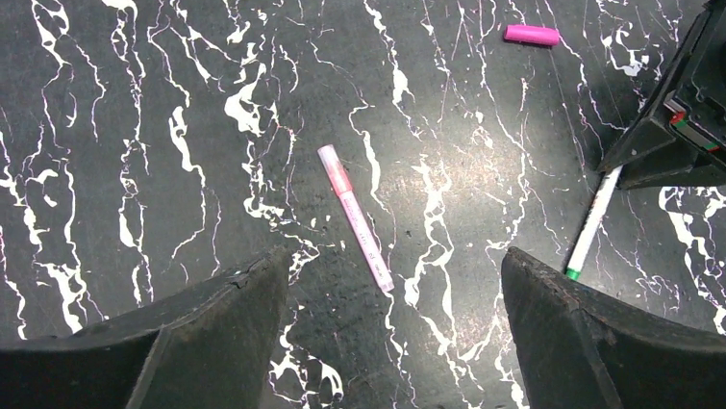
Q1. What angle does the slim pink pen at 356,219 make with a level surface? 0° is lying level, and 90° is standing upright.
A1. 1°.

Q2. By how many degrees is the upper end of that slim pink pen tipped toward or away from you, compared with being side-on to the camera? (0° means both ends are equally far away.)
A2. 4° away.

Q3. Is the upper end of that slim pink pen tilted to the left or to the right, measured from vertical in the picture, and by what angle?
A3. 24° left.

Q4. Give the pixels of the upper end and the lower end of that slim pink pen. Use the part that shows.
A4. 324,146 and 388,291

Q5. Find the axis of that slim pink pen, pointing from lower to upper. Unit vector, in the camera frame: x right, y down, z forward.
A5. x=-0.40, y=-0.91, z=0.09

